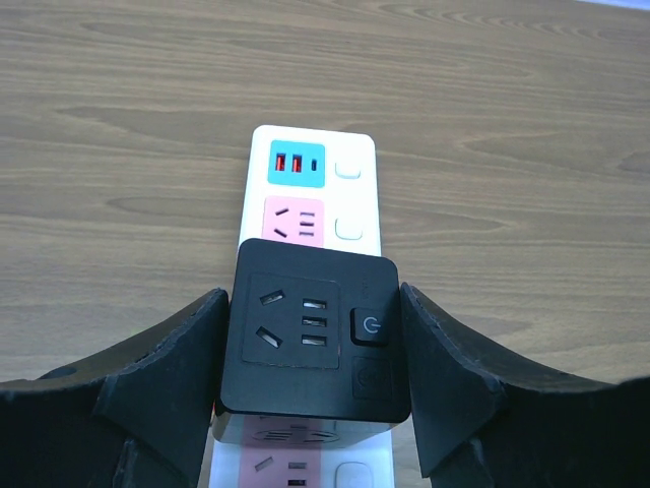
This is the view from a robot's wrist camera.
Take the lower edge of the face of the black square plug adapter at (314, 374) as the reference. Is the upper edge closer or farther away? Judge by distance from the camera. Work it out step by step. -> Normal (right, down, forward): (0.27, -0.50, -0.83)
Result: farther away
